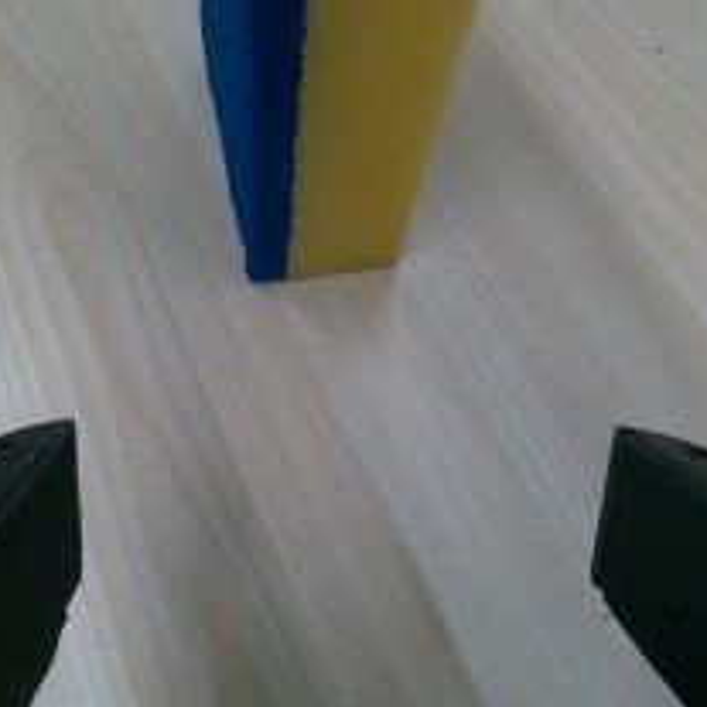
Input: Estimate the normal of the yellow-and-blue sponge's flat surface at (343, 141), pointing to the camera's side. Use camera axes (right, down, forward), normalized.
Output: x=0.19, y=0.89, z=-0.41
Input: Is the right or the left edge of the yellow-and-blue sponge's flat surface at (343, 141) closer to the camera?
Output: The left edge
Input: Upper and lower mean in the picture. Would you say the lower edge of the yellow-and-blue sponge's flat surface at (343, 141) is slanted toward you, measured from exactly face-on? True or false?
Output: False
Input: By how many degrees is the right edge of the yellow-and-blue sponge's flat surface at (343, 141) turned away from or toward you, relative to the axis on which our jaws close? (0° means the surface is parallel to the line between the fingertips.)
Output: 8° away from me
